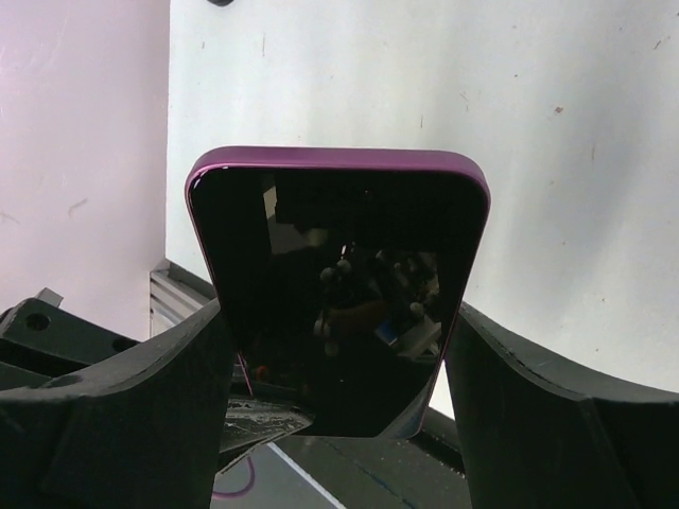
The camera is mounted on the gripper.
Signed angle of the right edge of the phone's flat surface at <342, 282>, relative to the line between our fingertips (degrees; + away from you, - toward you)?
-4
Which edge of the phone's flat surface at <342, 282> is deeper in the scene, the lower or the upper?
The lower edge.
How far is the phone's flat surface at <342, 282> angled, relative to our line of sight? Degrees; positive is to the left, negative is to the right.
7
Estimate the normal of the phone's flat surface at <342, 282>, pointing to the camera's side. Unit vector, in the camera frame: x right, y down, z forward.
(-0.08, 0.67, -0.74)
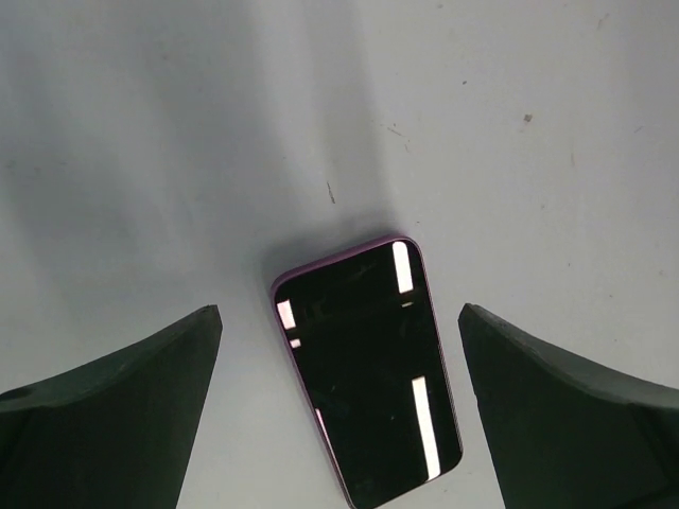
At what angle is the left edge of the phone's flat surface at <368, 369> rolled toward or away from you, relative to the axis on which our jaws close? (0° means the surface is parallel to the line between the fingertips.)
Toward me by 18°.
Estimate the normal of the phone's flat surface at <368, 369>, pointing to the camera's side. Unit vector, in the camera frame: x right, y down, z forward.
(0.29, 0.24, -0.93)
